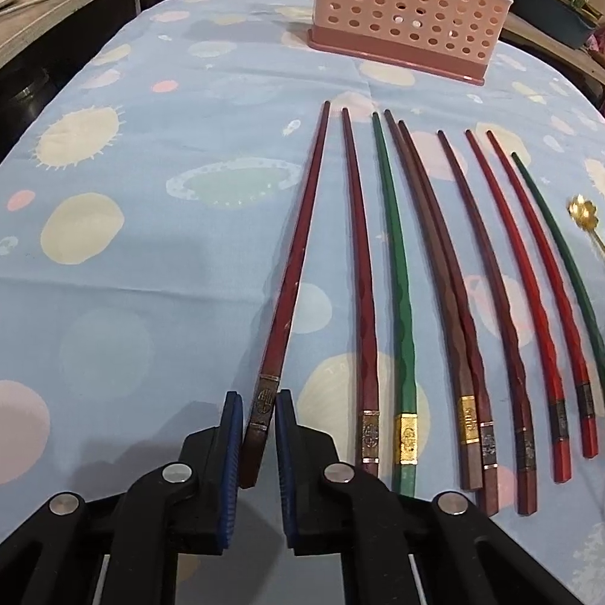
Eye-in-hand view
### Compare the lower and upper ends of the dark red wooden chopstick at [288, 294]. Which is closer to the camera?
Lower

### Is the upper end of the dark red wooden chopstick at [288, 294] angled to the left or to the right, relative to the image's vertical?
Right

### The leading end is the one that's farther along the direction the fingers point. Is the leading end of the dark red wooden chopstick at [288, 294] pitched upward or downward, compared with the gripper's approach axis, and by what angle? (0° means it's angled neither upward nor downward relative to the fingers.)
Up by 46 deg

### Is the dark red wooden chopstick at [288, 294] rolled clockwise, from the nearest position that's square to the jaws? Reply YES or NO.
YES

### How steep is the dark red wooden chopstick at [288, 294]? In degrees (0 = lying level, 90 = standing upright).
1 deg

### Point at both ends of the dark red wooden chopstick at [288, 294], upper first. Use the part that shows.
[327, 101] and [243, 487]

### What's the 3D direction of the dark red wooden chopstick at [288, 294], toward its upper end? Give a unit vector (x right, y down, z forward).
[0.17, -0.85, 0.50]

